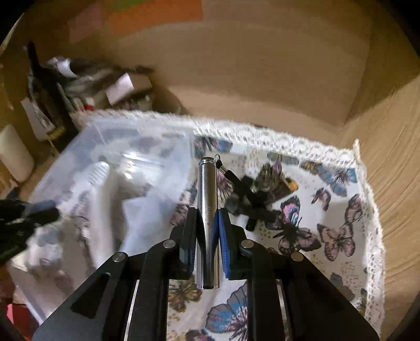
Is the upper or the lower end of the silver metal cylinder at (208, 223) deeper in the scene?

Upper

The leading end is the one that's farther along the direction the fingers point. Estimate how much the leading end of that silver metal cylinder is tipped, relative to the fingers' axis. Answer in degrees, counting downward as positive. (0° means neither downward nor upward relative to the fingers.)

-46

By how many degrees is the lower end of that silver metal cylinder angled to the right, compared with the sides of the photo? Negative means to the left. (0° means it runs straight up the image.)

0

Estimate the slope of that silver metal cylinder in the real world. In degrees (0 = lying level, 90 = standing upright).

9 degrees

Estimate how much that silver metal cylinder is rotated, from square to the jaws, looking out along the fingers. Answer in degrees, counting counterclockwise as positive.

0

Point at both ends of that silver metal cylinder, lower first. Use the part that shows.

(208, 288) and (208, 157)

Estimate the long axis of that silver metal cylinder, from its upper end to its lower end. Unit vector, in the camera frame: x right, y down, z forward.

(0.01, 0.87, -0.50)

